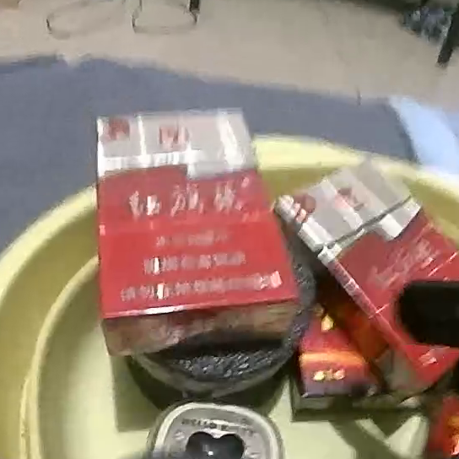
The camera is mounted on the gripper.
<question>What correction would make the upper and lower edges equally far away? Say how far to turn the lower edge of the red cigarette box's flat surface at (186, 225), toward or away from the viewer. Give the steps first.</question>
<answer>Normal (right, down, forward): x=0.05, y=-0.65, z=-0.76
Result: Turn it 41° away from the viewer</answer>
